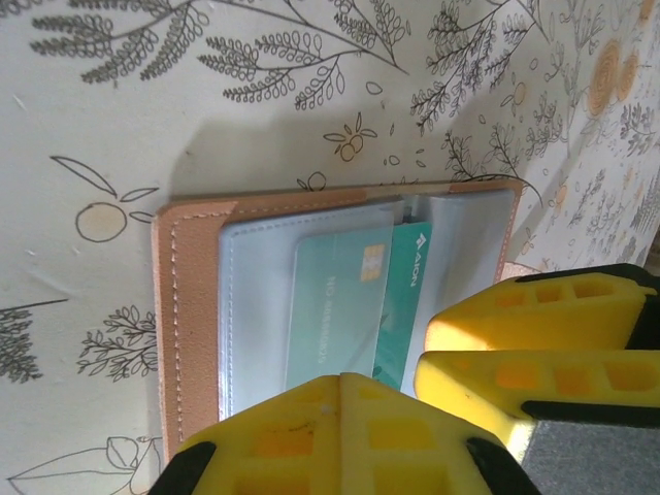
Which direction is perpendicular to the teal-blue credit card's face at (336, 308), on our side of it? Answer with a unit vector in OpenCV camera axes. [0.63, 0.28, -0.73]
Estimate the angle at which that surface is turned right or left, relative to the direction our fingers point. 40 degrees right
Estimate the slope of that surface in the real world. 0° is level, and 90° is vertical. 3 degrees
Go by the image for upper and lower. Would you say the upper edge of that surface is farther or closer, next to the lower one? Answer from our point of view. Closer
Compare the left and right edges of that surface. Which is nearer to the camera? The left edge
